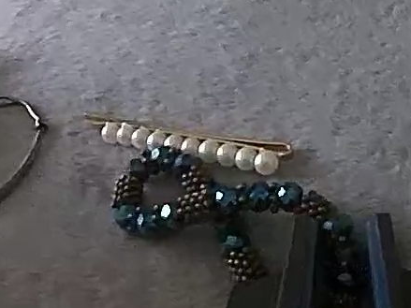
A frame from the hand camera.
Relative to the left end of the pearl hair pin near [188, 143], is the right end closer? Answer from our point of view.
yes
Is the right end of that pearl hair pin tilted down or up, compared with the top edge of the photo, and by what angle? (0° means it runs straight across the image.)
down by 10°
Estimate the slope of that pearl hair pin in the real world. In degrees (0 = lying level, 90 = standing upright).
1°
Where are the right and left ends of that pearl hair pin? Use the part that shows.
[292, 161] and [84, 124]
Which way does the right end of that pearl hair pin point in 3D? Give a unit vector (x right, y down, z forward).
x=0.84, y=0.15, z=-0.52
